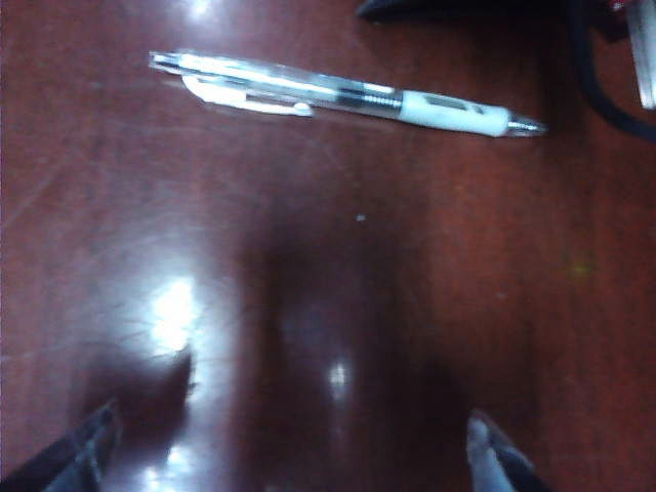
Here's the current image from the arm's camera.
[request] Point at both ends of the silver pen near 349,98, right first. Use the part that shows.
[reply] 547,125 and 149,70
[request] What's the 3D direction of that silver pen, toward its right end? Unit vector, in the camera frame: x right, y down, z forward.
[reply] [0.99, 0.11, 0.08]
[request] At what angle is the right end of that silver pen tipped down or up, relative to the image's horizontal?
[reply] down by 8 degrees
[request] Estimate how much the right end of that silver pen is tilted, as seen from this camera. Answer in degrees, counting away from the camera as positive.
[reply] 6
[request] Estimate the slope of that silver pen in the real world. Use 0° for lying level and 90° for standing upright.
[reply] 3 degrees
